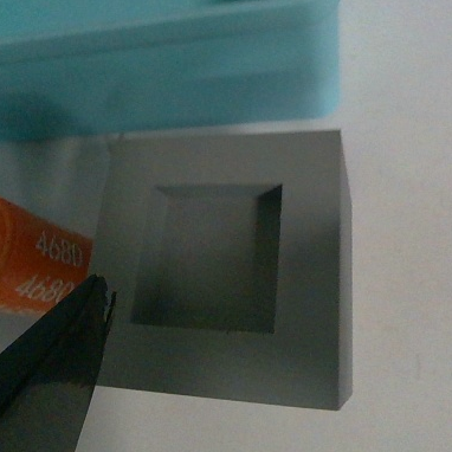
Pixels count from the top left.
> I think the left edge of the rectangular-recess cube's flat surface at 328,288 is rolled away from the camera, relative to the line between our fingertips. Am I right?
yep
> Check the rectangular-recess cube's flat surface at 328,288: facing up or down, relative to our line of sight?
up
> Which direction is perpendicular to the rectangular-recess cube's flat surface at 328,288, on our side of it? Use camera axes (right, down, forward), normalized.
[-0.29, -0.31, -0.90]
